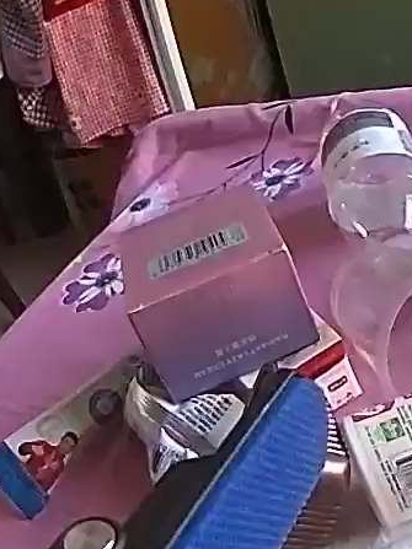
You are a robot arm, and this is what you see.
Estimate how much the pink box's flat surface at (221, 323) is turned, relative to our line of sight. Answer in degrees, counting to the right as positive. 11
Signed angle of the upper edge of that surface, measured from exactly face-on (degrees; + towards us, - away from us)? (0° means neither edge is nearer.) 29
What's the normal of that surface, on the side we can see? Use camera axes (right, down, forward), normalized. [0.14, 0.43, -0.89]
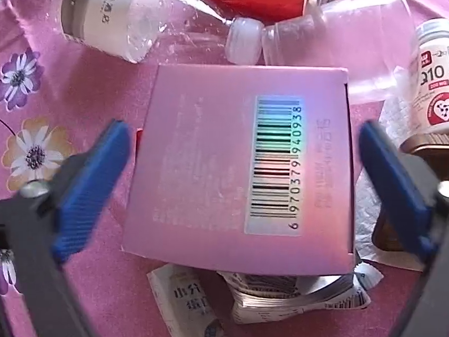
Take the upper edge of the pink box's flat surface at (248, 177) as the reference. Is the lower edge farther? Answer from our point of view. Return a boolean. False
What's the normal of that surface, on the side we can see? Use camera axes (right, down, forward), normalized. [-0.12, -0.26, -0.96]
